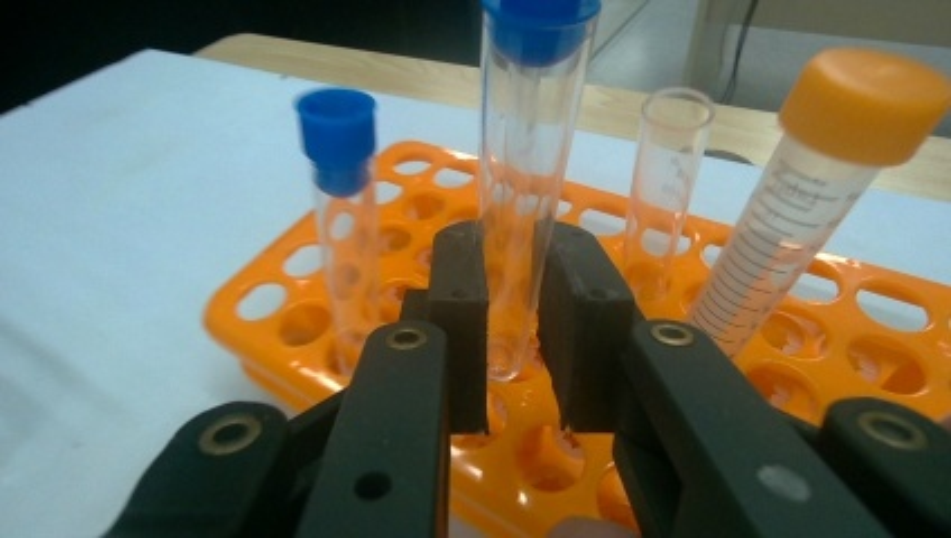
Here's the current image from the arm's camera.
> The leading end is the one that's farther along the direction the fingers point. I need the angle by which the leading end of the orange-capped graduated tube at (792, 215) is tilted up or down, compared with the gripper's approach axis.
58° down
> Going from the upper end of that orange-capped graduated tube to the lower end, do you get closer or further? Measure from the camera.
further
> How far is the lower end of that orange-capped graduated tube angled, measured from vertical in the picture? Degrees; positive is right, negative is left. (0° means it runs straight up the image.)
-34
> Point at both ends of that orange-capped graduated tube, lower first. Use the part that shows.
(706, 342) and (902, 57)
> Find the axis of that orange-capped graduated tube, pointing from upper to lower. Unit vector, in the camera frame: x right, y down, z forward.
x=0.01, y=0.64, z=0.77
